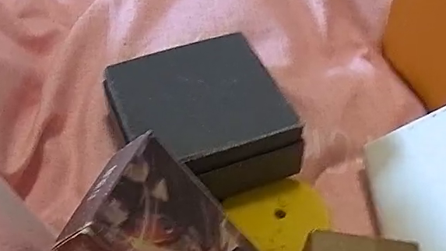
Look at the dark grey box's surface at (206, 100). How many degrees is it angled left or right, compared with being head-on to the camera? 2 degrees left
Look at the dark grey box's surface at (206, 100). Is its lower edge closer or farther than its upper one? closer
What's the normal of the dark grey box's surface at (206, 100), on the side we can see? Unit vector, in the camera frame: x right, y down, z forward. x=0.00, y=-0.68, z=-0.73
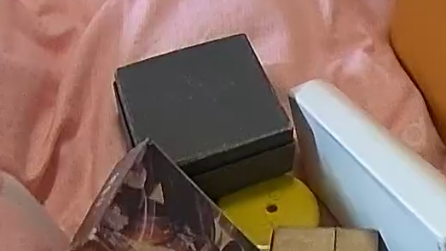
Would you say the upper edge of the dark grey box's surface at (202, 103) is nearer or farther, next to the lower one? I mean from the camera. farther
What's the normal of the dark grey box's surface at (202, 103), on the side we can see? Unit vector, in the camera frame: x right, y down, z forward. x=-0.05, y=-0.65, z=-0.76
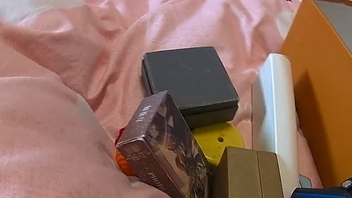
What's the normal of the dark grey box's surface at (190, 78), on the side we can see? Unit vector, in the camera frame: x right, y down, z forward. x=0.08, y=-0.62, z=-0.78
